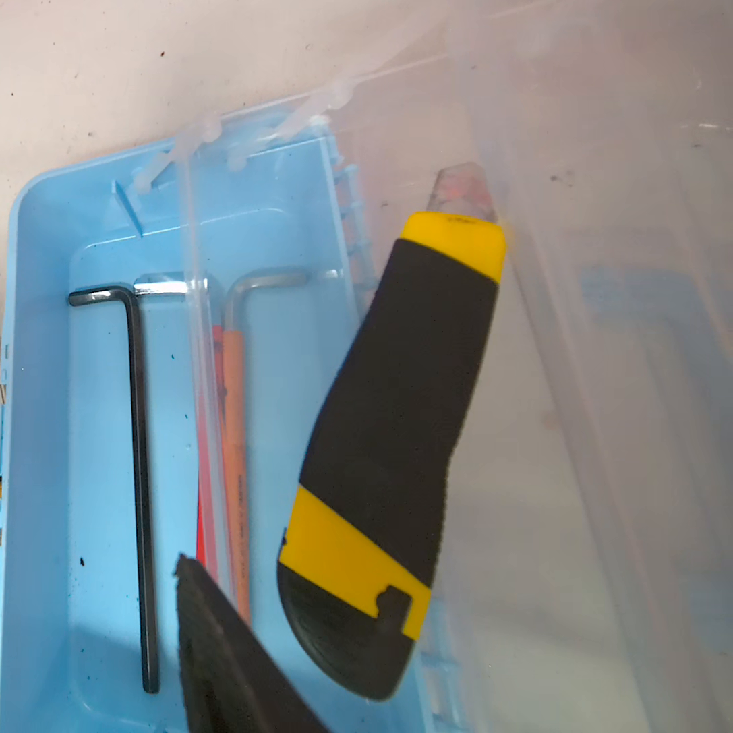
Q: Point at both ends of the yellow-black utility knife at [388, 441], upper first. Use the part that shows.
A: [452, 213] and [322, 672]
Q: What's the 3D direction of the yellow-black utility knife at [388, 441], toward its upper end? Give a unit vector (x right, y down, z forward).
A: (0.26, -0.92, 0.30)
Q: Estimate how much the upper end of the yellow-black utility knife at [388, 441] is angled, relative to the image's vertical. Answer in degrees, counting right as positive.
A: 16
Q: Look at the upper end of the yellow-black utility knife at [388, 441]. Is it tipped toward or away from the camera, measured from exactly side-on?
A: away from the camera
